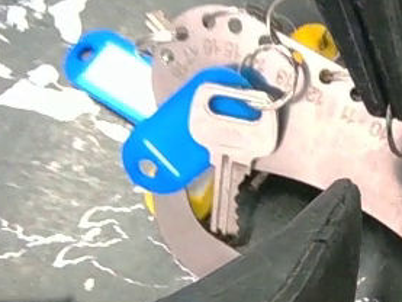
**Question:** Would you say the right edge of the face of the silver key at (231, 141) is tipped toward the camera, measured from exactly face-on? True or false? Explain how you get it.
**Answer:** Normal (right, down, forward): x=-0.35, y=0.49, z=-0.80
Result: true

